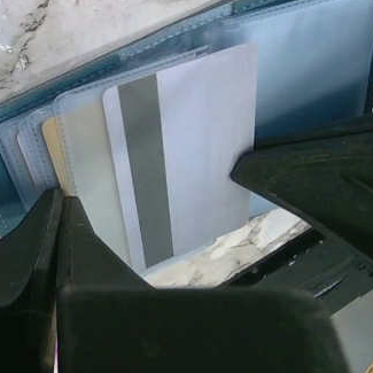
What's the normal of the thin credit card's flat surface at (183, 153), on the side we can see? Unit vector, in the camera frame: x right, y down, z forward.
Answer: (0.48, 0.56, -0.67)
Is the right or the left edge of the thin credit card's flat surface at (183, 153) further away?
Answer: the right edge
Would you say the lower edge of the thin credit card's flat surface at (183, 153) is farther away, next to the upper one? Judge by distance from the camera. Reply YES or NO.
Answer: YES
